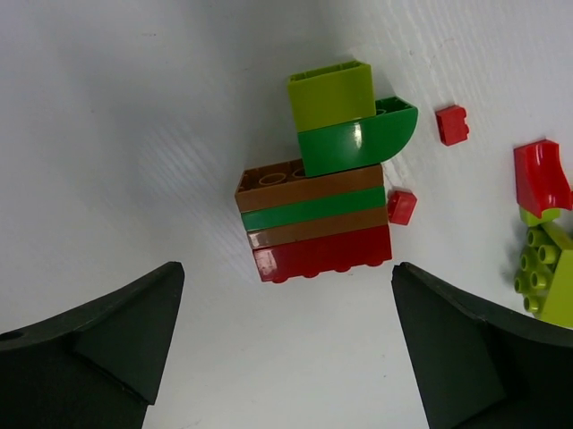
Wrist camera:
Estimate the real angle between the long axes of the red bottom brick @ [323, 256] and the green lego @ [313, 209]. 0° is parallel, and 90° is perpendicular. 1°
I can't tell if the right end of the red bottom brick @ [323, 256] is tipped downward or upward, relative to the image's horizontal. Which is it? Up
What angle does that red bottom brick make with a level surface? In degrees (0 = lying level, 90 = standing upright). 0°
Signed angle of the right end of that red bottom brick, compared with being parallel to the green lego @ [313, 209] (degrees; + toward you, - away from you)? 0
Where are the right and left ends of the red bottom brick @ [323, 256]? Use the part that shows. [392, 243] and [255, 268]
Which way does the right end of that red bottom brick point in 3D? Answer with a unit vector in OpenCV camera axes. [0.98, -0.19, -0.11]
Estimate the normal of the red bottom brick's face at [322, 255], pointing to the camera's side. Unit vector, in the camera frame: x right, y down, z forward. [-0.02, 0.43, -0.90]
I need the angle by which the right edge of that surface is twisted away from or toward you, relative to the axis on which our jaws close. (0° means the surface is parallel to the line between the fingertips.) Toward by 1°
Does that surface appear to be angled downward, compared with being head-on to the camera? Yes
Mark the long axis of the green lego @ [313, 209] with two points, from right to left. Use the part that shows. [385, 195] and [242, 224]
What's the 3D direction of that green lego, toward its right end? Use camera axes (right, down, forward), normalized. [0.97, -0.20, -0.12]
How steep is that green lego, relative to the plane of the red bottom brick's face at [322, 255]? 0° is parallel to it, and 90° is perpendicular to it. 0°
